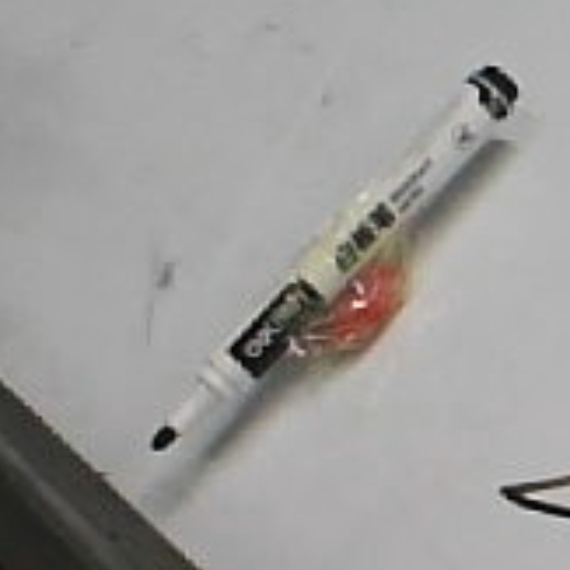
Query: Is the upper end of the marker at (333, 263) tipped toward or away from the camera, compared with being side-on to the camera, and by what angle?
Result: Away by 7 deg.
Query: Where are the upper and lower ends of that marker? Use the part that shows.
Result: (508, 78) and (155, 449)
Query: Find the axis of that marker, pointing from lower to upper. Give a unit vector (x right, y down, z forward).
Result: (0.69, -0.72, 0.10)
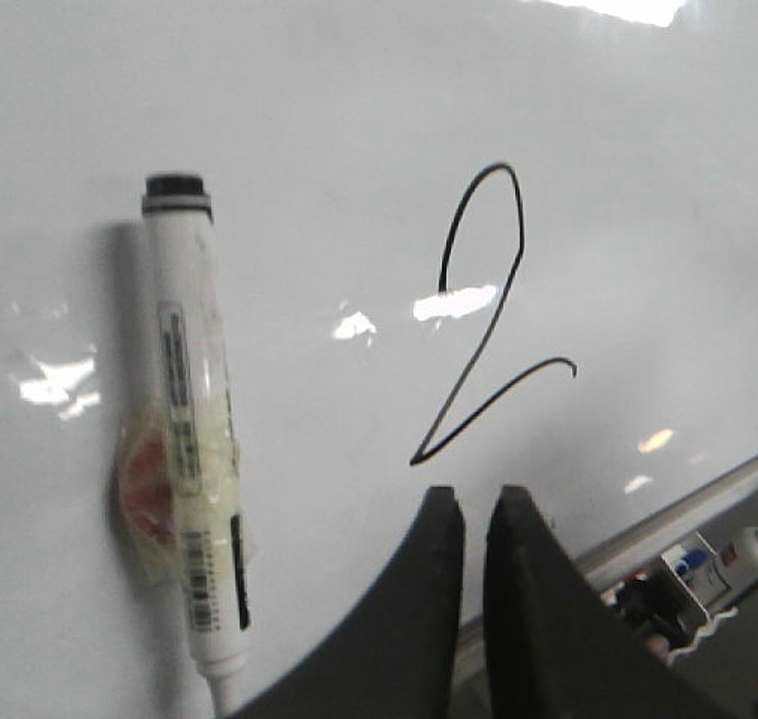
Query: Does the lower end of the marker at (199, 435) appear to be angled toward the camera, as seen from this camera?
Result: No.
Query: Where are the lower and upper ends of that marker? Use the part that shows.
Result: (226, 715) and (173, 174)
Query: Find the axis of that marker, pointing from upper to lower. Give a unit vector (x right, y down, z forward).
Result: (0.09, 0.99, 0.09)
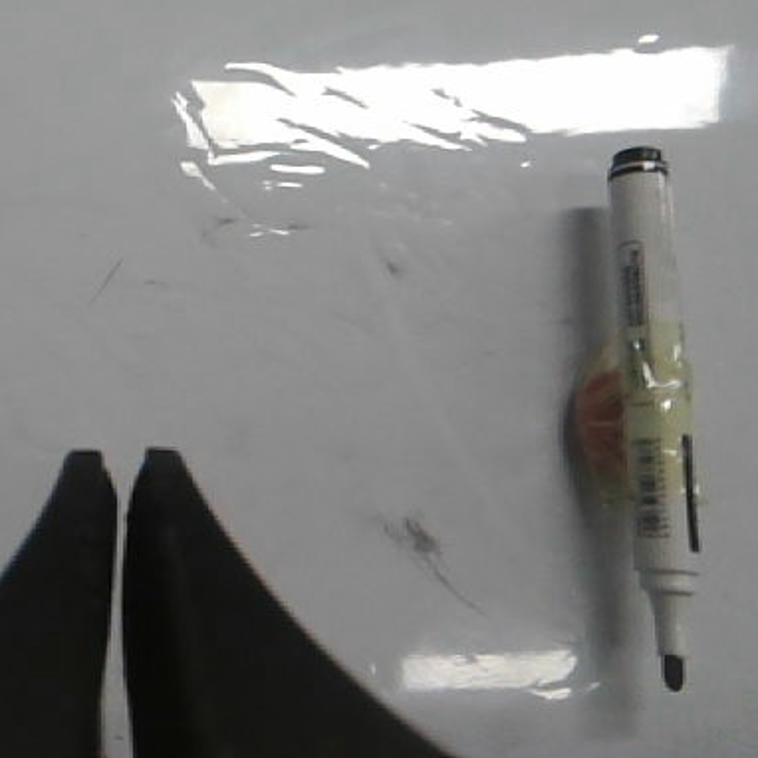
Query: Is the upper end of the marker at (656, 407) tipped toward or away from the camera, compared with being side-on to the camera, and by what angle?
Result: Away by 14 deg.
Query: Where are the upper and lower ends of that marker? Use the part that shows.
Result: (637, 147) and (677, 690)
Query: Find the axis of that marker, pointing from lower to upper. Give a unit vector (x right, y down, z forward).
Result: (0.04, -0.97, 0.25)
